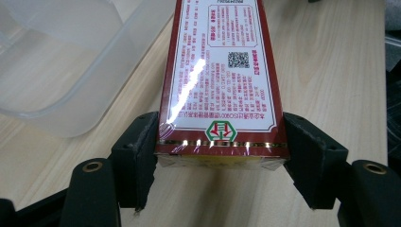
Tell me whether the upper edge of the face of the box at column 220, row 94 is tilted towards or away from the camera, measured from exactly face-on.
away
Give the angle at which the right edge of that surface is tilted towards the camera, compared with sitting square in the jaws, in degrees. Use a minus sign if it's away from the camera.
1
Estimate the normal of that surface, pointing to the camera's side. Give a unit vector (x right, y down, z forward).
x=-0.01, y=-0.41, z=-0.91
